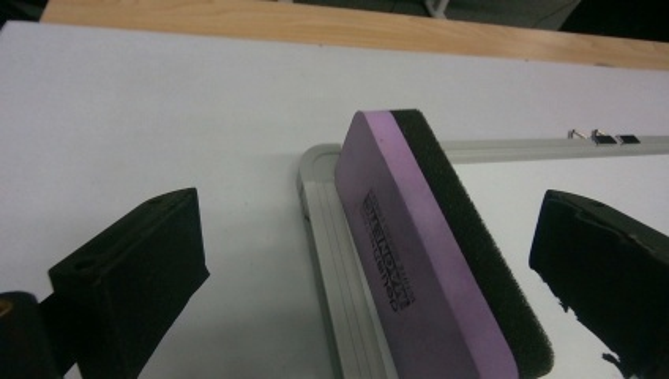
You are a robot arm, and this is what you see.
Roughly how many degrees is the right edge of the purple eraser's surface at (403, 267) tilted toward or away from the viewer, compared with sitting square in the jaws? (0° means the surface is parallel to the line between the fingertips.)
toward the viewer by 68 degrees
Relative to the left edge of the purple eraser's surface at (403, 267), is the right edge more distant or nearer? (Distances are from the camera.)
nearer
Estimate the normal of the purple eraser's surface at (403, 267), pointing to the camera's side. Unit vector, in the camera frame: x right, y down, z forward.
[-0.93, 0.08, -0.36]
